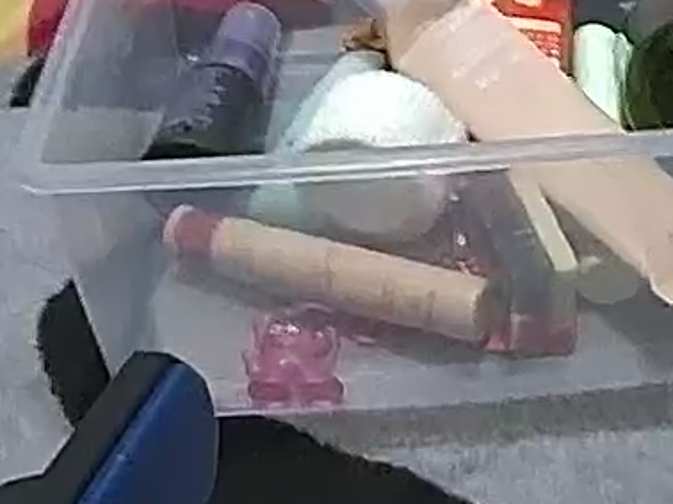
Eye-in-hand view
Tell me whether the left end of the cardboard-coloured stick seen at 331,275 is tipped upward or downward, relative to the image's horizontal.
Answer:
up
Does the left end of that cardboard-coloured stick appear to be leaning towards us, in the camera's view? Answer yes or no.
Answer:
yes
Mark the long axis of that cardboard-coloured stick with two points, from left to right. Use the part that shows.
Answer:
164,227 and 500,318
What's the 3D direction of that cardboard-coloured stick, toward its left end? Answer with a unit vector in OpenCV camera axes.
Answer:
x=-0.93, y=-0.25, z=-0.27
